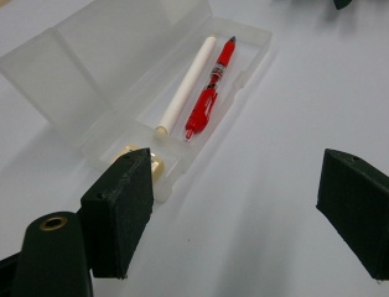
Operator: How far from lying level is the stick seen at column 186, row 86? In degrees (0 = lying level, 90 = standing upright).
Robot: 2°
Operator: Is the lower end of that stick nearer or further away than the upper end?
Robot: nearer
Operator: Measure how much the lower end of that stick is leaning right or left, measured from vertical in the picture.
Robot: 28° left
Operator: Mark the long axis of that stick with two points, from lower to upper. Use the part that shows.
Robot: column 161, row 133 and column 213, row 35
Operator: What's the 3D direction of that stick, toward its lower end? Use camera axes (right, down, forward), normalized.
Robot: x=-0.34, y=0.80, z=-0.50
